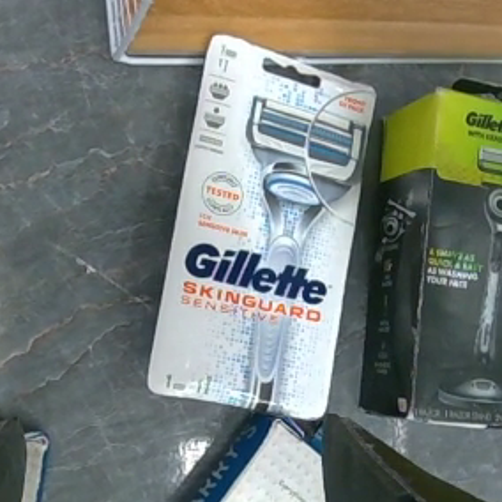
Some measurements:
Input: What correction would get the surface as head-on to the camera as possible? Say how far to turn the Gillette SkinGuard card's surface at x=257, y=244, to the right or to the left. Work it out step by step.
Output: Normal (right, down, forward): (0.38, -0.14, -0.92)
Result: turn it 23 deg left
